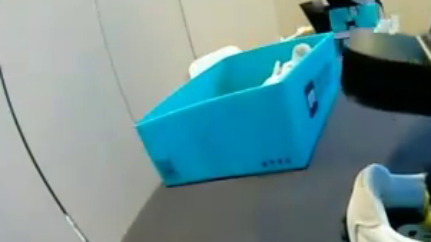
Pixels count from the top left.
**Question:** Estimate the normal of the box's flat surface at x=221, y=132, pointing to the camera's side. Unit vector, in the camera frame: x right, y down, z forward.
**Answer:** [-0.44, 0.48, -0.76]

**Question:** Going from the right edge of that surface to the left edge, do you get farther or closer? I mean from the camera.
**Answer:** Farther.

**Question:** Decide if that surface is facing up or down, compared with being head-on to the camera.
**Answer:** Down.

